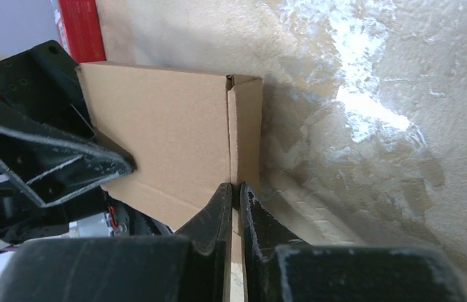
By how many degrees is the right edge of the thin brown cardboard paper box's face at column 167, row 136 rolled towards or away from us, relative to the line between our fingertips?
Towards by 36 degrees

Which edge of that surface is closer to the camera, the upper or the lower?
Upper

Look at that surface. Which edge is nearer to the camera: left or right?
Right

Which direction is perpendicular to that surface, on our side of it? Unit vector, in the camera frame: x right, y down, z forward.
x=-0.61, y=0.35, z=-0.71

